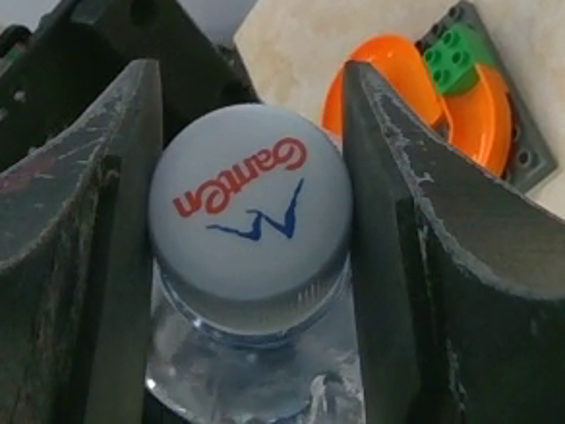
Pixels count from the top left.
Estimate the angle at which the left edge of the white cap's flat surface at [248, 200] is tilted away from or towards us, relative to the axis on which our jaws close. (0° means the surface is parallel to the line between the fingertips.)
towards by 4 degrees
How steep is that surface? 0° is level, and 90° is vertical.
57 degrees
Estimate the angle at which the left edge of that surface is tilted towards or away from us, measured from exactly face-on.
towards by 3 degrees
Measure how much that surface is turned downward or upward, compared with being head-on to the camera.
up by 17 degrees
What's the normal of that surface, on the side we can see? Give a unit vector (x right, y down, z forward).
[0.08, -0.27, -0.96]
